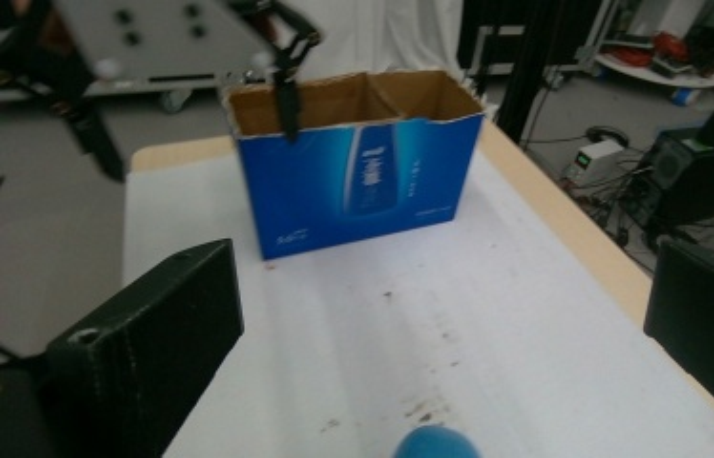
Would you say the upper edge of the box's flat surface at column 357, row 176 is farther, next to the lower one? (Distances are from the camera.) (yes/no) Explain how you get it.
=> Normal (right, down, forward): (0.29, 0.69, -0.66)
Result: No
